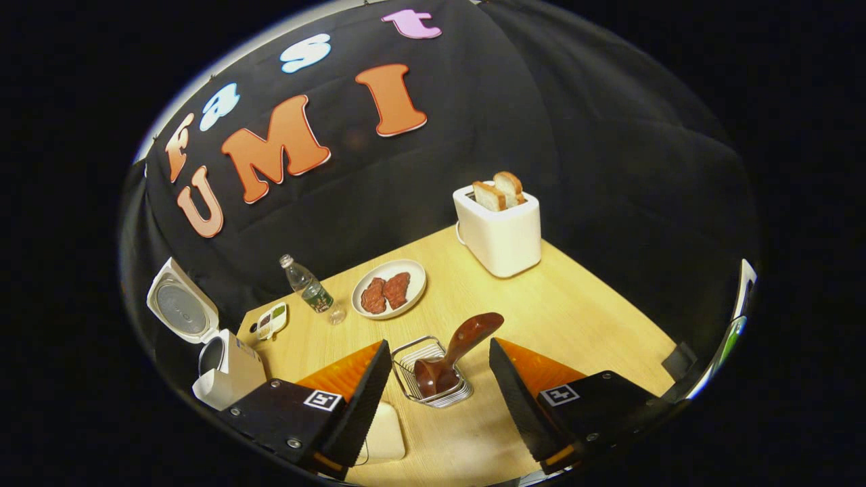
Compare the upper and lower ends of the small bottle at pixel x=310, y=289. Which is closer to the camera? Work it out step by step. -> Ends: upper x=281, y=256; lower x=342, y=320
Axis, lower to upper (right, down, forward): x=-0.43, y=-0.81, z=-0.40
Result: upper
